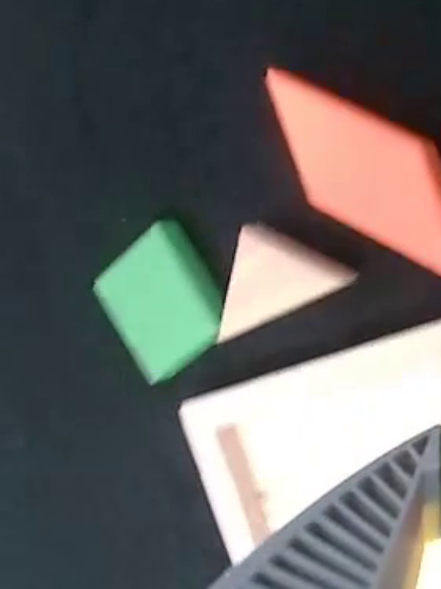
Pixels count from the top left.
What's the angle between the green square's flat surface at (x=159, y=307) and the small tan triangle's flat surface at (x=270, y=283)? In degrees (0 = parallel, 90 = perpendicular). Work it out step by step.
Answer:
Normal (right, down, forward): x=-0.66, y=0.19, z=-0.73
Other normal: x=-0.67, y=0.16, z=-0.73
Result: 2 deg
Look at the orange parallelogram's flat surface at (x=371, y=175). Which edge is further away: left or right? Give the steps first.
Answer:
Normal (right, down, forward): x=-0.67, y=0.17, z=-0.72
Result: left
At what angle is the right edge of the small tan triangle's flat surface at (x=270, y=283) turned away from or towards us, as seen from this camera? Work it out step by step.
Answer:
Normal (right, down, forward): x=-0.67, y=0.16, z=-0.73
Result: 39 deg towards
